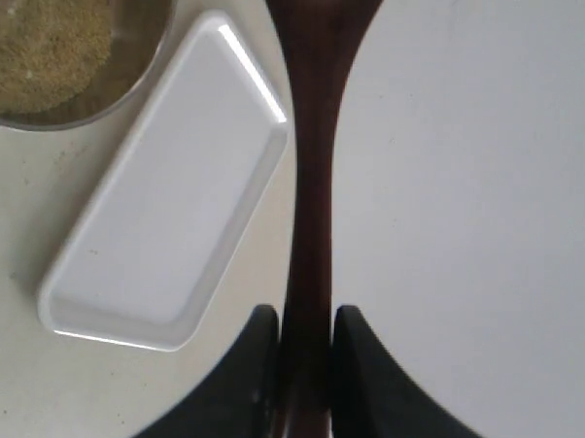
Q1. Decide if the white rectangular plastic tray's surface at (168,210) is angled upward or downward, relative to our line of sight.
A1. down

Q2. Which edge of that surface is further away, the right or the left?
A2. right

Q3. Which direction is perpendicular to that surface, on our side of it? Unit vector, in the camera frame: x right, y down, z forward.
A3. (0.86, 0.30, -0.42)

